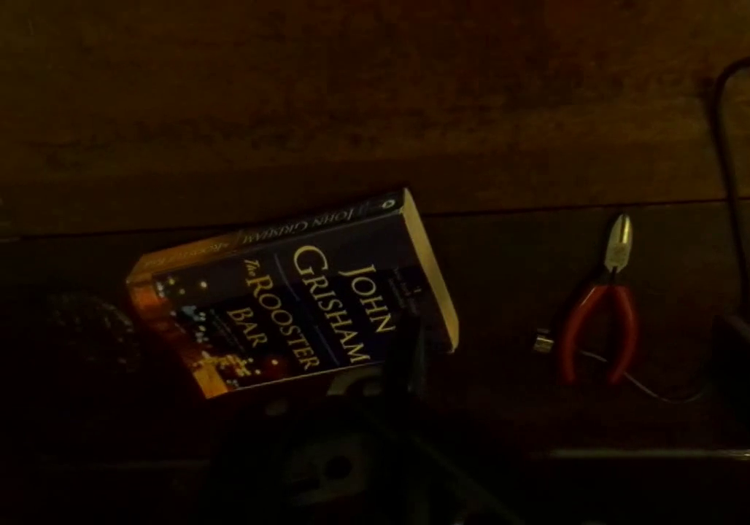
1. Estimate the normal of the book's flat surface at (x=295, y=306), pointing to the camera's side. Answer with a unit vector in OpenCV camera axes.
(-0.22, 0.54, -0.81)
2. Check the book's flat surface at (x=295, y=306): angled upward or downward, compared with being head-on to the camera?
down
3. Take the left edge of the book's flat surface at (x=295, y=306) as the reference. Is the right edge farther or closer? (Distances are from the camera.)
closer
